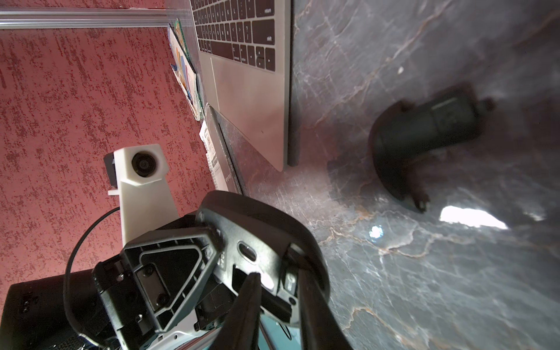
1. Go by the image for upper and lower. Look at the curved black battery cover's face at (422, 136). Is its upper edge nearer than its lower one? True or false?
true
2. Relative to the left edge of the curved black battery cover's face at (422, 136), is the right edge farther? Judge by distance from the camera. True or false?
false
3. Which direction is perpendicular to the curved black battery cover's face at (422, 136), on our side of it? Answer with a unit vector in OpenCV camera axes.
[-0.76, 0.28, -0.58]
